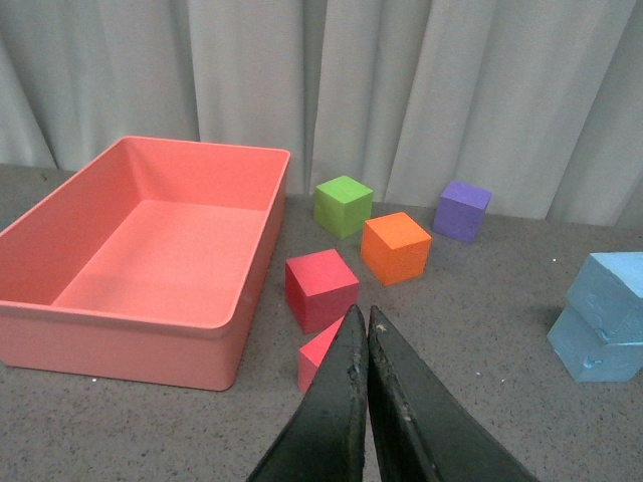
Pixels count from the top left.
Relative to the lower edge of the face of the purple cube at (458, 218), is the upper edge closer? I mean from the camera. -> yes
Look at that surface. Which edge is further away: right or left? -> left
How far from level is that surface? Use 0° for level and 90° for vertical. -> 88 deg
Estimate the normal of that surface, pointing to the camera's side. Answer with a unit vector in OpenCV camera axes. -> x=-0.53, y=0.50, z=-0.68
